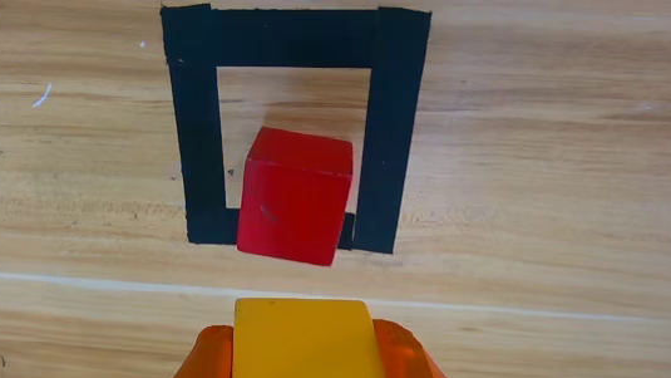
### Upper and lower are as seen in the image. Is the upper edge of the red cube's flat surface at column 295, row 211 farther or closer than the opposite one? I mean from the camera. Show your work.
Normal (right, down, forward): [-0.07, 0.38, -0.92]
Result: Closer.

